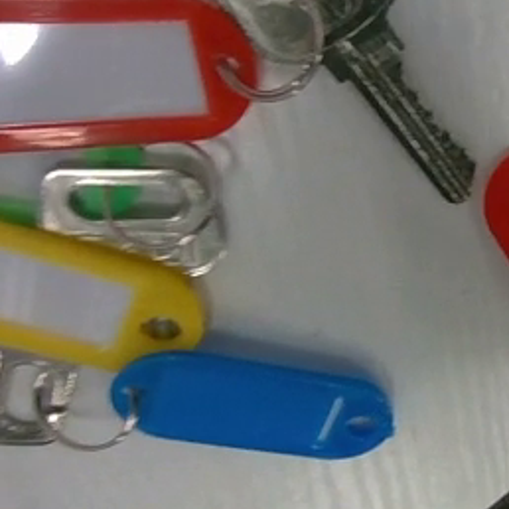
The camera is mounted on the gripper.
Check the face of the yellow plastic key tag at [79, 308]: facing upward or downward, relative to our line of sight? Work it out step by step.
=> Normal (right, down, forward): (-0.09, 0.52, -0.85)
Result: Down.
